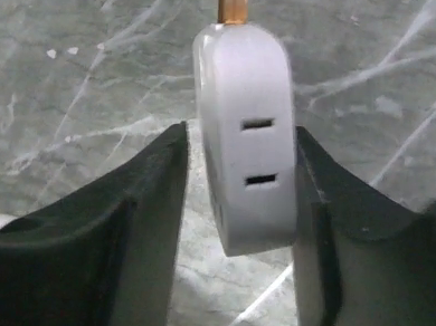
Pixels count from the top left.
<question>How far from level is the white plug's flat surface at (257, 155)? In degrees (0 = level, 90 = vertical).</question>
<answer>28 deg</answer>
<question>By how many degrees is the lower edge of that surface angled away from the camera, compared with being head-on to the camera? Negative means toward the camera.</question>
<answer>7</answer>
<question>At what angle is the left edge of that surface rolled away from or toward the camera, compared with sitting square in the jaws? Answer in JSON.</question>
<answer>{"direction": "toward", "degrees": 7}</answer>
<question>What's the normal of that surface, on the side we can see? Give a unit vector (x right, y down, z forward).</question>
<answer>(0.03, 0.14, -0.99)</answer>
